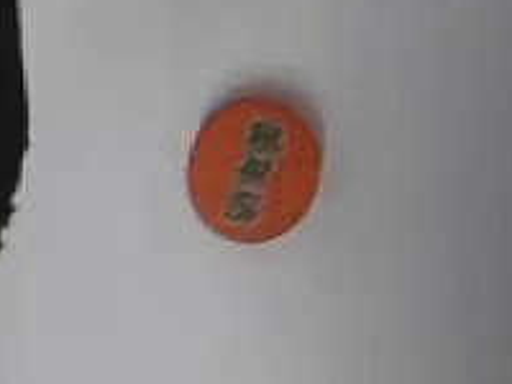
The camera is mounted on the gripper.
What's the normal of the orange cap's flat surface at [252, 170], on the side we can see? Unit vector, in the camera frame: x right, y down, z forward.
(0.05, 0.05, -1.00)
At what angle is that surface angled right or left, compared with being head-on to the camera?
right by 3°
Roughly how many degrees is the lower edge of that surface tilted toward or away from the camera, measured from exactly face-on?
away from the camera by 2°
